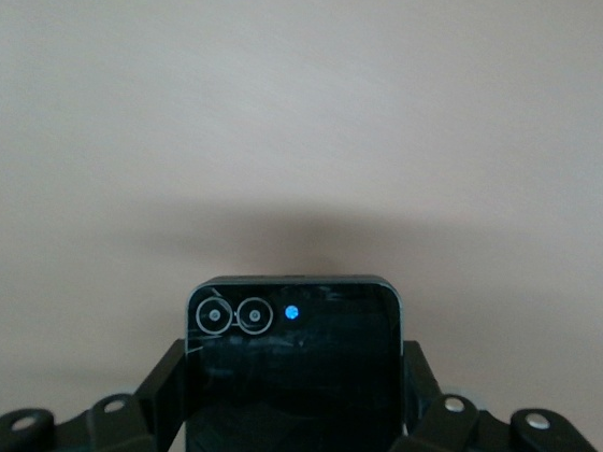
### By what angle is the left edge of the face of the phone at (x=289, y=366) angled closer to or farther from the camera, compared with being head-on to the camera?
4° farther

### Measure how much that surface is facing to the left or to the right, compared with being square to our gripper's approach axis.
1° right

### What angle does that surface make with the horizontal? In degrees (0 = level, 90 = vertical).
8°

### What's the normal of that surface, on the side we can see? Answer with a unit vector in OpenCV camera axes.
[-0.04, 0.04, -1.00]

